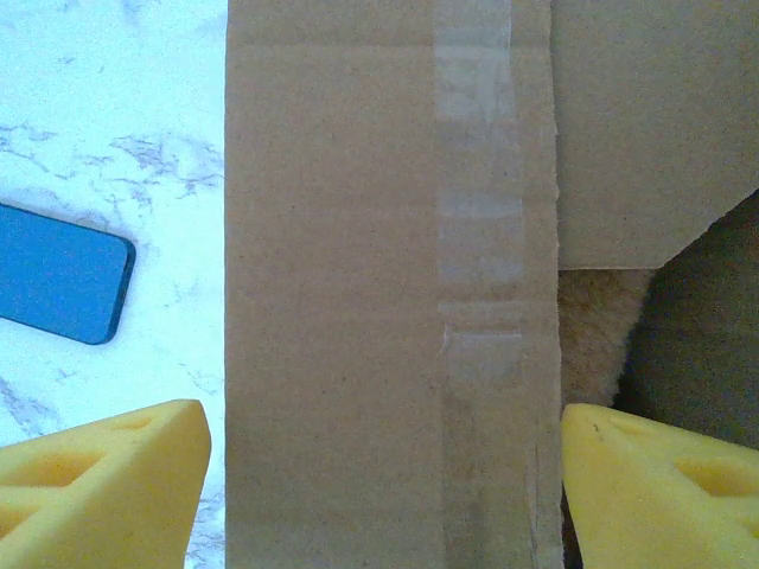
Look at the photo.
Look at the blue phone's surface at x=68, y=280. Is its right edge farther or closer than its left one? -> closer
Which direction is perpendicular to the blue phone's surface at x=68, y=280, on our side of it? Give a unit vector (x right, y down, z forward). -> x=-0.14, y=-0.03, z=-0.99
